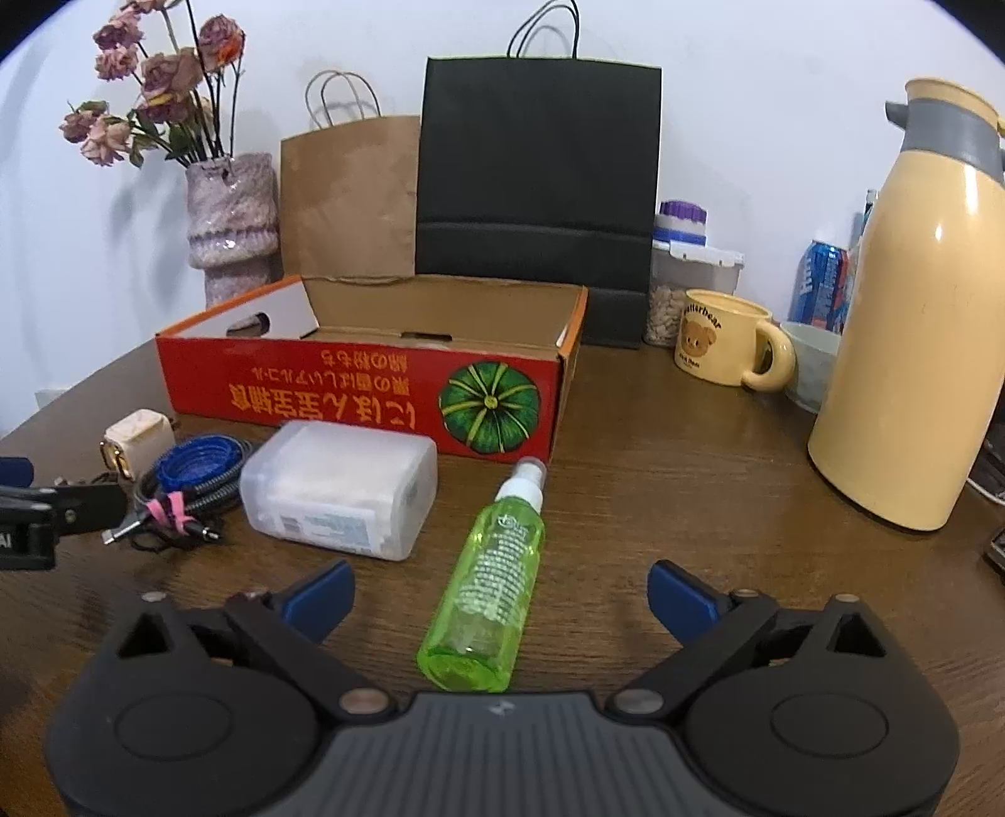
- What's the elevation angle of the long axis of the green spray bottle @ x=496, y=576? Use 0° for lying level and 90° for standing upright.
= 1°
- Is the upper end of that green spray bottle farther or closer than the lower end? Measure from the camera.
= farther
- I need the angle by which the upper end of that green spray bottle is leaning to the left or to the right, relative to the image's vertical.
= right by 16°
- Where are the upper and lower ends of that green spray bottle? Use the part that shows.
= x=528, y=456 and x=462, y=694
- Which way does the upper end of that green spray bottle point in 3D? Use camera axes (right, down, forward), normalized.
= (0.19, -0.44, 0.88)
